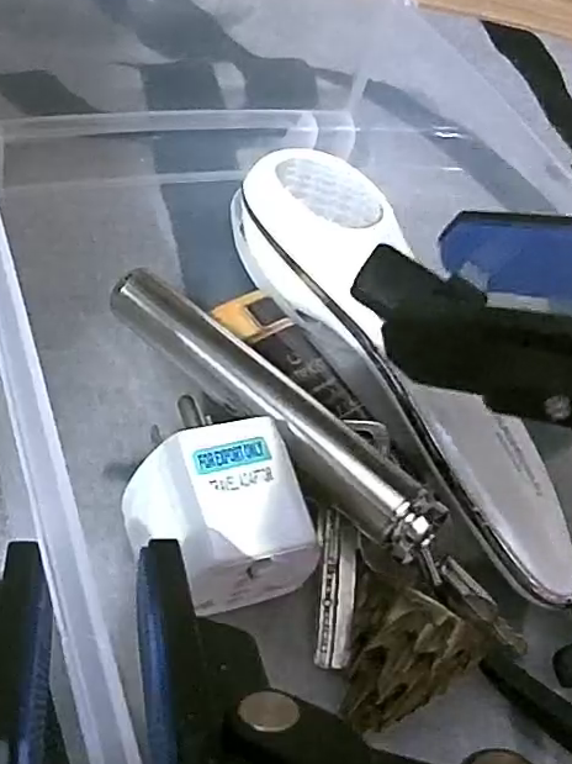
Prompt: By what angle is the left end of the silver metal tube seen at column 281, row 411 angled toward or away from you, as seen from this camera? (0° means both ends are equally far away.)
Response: away from me by 26 deg

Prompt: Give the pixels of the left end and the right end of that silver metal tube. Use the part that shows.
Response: column 121, row 279 and column 438, row 547

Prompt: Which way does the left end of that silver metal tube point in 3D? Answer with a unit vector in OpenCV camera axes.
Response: (-0.70, -0.57, 0.43)

